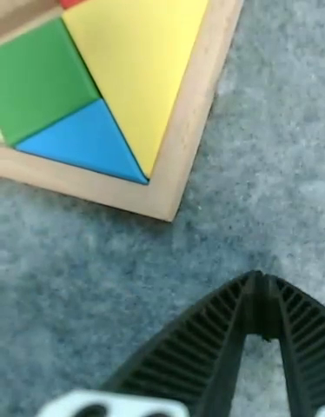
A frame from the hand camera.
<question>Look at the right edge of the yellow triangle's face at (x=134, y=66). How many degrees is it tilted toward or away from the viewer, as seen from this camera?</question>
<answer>19 deg toward</answer>
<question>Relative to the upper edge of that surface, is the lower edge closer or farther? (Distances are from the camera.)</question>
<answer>closer</answer>
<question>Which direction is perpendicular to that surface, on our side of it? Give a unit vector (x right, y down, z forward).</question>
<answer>[-0.25, -0.14, -0.96]</answer>
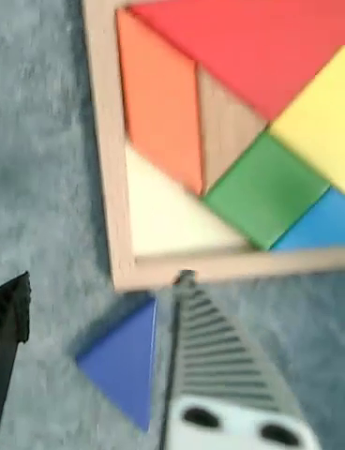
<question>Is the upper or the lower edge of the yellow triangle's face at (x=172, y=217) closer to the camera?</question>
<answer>upper</answer>
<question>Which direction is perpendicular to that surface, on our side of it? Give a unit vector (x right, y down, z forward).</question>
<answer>[0.22, 0.26, -0.94]</answer>
